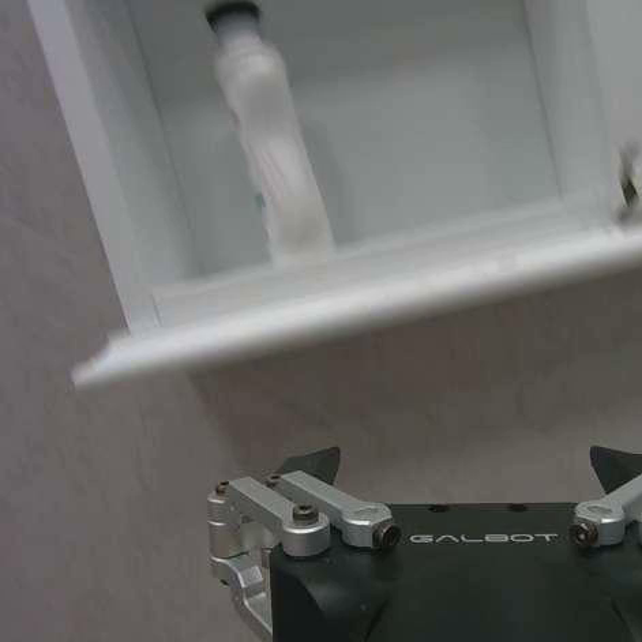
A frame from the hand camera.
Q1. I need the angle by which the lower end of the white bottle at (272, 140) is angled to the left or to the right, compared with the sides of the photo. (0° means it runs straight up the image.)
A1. 16 degrees to the right.

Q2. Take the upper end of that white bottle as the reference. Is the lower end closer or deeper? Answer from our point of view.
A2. Closer.

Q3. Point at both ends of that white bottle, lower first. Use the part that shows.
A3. (305, 258) and (233, 1)

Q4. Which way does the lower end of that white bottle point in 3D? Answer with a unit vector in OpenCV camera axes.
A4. x=0.26, y=0.96, z=-0.13

